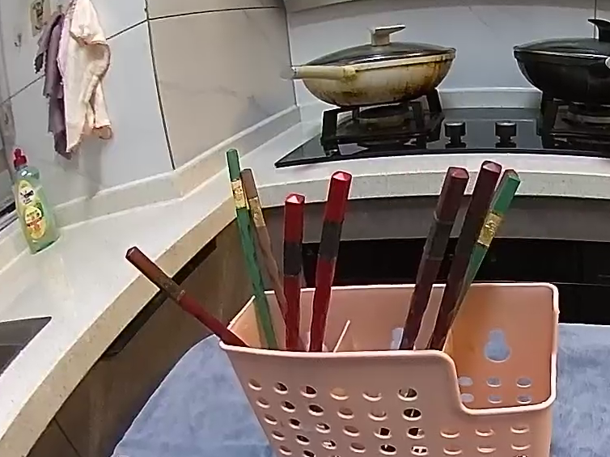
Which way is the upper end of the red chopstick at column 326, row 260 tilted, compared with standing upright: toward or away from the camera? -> toward the camera
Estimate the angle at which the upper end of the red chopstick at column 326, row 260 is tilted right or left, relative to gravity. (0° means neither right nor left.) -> 17 deg right
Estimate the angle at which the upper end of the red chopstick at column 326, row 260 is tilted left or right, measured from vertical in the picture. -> 8 deg right
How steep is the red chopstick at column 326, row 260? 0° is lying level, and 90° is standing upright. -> 68 deg
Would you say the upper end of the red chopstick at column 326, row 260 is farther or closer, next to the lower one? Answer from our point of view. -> closer
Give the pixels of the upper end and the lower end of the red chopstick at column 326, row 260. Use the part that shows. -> column 342, row 171 and column 315, row 350
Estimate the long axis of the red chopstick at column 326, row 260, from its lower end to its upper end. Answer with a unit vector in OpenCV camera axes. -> (0.08, -0.83, -0.54)
